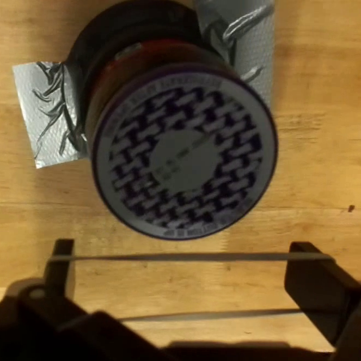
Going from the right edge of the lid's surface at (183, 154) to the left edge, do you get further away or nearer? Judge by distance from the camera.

Nearer

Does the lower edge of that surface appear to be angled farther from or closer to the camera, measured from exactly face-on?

Farther

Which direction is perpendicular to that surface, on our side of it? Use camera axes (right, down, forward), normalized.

(0.17, 0.48, -0.86)

